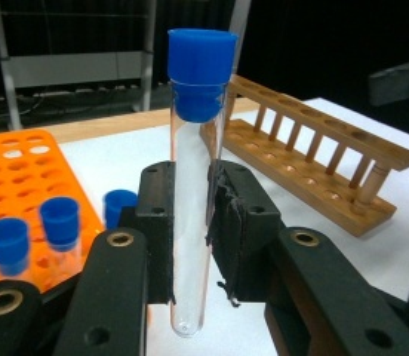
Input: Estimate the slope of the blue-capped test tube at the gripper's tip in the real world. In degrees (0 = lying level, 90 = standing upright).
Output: 82 degrees
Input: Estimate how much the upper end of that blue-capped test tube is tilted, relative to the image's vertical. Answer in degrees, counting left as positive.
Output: -2
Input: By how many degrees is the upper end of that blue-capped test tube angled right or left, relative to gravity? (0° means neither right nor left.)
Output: 7 degrees left
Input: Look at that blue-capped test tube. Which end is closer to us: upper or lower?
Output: upper
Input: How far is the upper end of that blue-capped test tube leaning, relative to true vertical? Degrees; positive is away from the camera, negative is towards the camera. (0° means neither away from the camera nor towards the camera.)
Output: 5
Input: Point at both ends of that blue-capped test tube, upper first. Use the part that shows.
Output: [200, 29] and [187, 335]
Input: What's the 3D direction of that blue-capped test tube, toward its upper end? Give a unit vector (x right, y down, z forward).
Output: [0.05, -0.88, -0.47]
